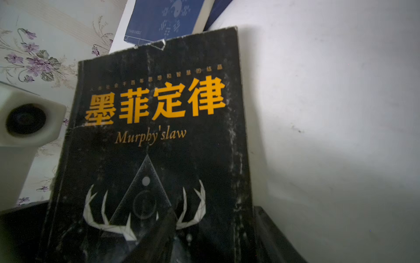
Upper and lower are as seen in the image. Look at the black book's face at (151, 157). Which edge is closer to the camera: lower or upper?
lower
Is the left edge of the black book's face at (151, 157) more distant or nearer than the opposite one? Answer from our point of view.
more distant
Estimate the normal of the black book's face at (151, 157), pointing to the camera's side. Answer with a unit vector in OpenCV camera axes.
x=-0.26, y=-0.29, z=-0.92
